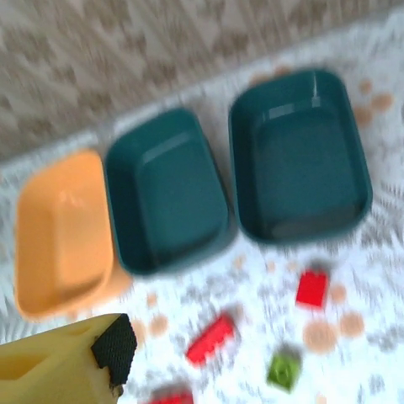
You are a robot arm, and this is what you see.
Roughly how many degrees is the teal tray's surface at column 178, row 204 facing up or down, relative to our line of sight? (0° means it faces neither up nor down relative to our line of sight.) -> 23 deg up.
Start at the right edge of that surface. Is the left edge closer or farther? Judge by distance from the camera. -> Farther.
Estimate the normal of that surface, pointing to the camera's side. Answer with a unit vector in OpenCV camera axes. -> [-0.45, -0.34, -0.83]
